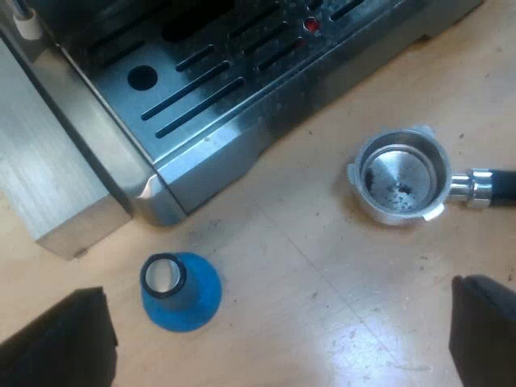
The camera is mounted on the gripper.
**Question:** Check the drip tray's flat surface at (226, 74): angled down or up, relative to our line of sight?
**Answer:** Up.

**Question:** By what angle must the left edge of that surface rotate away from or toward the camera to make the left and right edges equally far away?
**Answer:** Turn it toward the camera by 3°.

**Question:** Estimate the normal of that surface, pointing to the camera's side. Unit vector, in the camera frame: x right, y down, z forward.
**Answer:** [0.01, -0.35, -0.94]

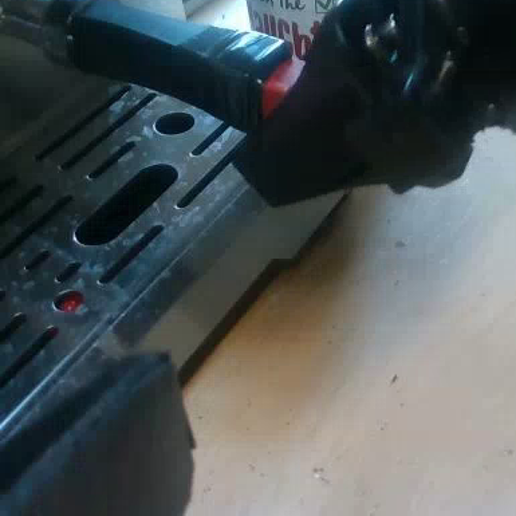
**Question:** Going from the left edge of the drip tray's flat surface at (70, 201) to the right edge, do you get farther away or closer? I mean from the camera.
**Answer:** Closer.

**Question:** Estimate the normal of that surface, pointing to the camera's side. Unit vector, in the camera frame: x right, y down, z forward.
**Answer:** [-0.14, -0.69, -0.71]

